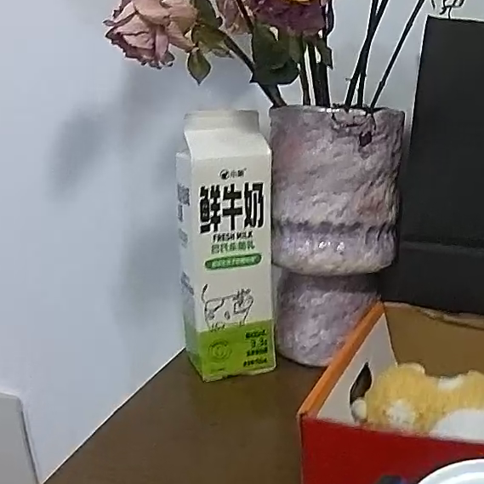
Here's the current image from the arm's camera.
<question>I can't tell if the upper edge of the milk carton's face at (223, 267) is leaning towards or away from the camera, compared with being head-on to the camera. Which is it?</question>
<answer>towards the camera</answer>
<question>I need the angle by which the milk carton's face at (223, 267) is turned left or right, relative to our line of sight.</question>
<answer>right by 14 degrees</answer>
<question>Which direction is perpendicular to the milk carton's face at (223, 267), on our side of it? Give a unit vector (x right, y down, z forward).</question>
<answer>(0.27, 0.18, -0.95)</answer>
